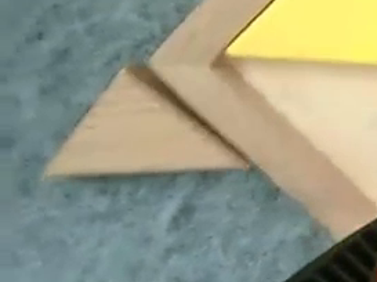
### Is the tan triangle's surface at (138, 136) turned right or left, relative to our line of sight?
Left.

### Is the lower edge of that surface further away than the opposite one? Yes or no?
Yes.

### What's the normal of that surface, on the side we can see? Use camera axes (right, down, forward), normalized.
x=-0.35, y=0.38, z=-0.86

